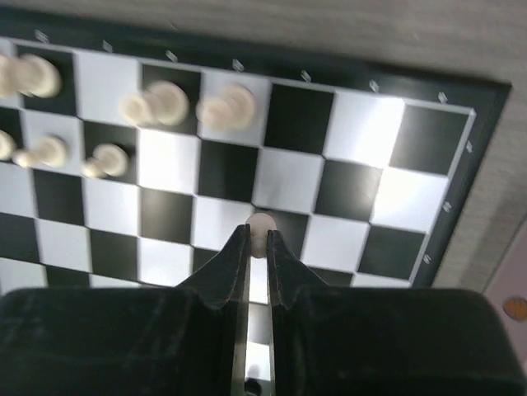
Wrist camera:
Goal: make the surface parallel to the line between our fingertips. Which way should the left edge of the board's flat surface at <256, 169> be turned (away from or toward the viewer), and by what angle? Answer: turn it toward the viewer by 5 degrees
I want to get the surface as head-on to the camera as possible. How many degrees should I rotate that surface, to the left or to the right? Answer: turn it right by 6 degrees
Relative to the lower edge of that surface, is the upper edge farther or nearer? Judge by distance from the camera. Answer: nearer
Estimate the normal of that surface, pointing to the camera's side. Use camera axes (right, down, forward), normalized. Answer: [-0.09, 0.36, -0.93]
